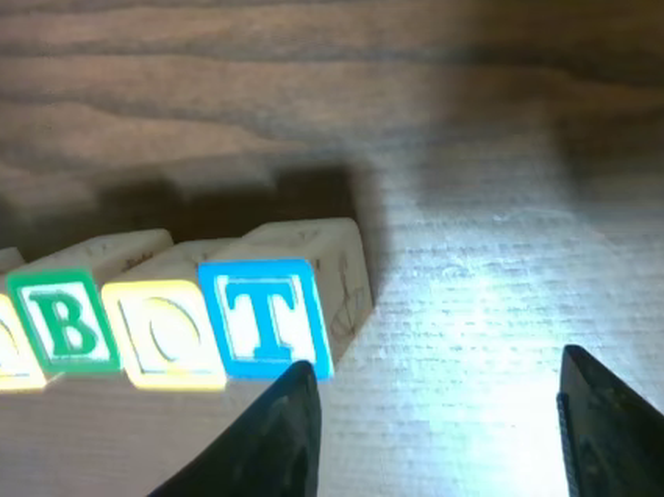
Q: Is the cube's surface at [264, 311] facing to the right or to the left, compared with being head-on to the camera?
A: Left.
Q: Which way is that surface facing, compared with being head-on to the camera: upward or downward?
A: Down.
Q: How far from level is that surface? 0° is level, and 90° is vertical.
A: 2 deg.
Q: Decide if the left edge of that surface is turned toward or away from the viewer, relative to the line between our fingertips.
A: Away.
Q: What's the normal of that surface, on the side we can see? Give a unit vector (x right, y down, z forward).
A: x=-0.36, y=0.32, z=-0.87
